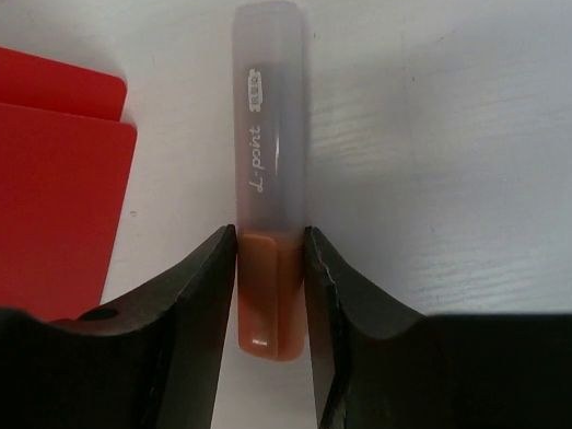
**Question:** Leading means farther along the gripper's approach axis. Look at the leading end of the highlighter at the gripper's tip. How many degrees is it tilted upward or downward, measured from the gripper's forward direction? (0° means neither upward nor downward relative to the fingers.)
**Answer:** 40° up

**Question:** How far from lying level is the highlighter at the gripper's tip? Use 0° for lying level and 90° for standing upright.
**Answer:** 6°

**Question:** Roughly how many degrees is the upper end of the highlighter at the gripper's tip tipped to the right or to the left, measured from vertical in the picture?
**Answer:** 0°

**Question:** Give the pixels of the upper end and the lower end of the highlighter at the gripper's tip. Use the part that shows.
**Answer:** (269,2) and (268,361)

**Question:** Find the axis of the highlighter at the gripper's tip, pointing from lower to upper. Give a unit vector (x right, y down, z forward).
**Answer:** [0.00, -1.00, -0.08]

